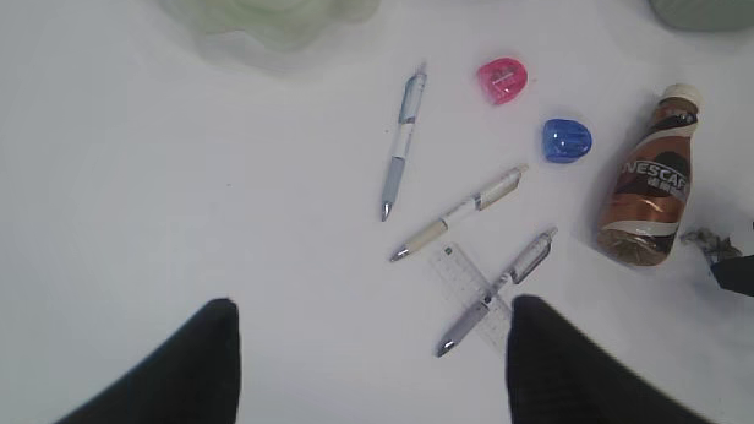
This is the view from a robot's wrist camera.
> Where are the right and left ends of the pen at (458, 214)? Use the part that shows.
(529, 169) and (390, 259)
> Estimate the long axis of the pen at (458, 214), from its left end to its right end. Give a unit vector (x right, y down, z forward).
(0.82, -0.51, 0.25)
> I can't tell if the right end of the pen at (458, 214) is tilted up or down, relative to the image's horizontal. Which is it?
up
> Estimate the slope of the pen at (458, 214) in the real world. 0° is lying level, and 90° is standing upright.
0 deg
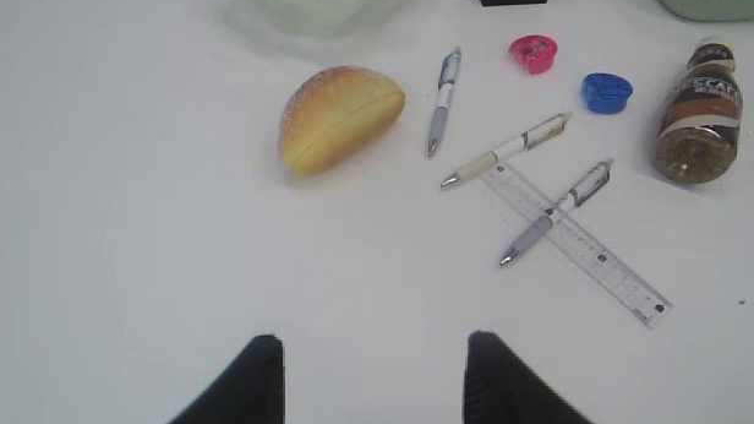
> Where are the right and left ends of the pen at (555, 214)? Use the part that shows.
(614, 163) and (499, 263)
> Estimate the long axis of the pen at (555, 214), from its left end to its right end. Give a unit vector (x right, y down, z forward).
(0.72, -0.52, 0.47)
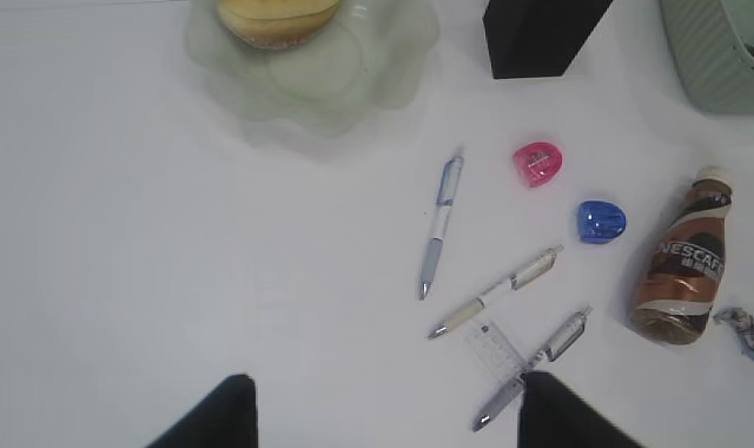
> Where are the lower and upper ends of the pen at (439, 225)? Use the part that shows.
(421, 300) and (457, 148)
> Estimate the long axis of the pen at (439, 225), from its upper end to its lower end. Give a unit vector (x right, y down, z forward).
(-0.25, 0.90, -0.36)
